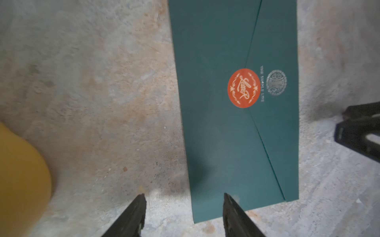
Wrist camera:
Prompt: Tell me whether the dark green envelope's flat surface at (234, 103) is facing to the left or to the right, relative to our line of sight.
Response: right

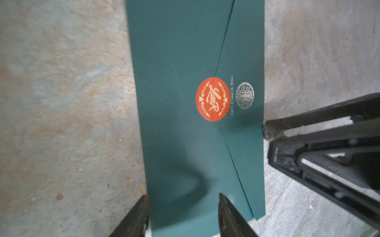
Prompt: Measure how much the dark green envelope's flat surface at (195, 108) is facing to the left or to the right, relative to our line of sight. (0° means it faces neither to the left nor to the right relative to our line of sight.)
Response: 22° right

